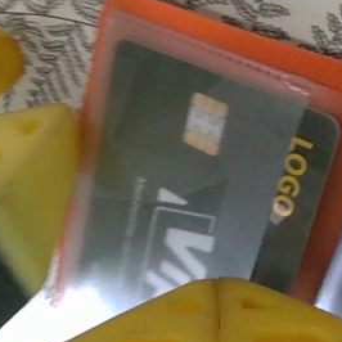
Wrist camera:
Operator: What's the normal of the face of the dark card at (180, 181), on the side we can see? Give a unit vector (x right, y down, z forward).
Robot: x=-0.64, y=0.15, z=-0.76
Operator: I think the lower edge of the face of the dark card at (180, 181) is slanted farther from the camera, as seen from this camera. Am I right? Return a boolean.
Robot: true
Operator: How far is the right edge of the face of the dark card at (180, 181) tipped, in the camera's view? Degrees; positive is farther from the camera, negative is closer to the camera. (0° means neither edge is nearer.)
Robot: -39
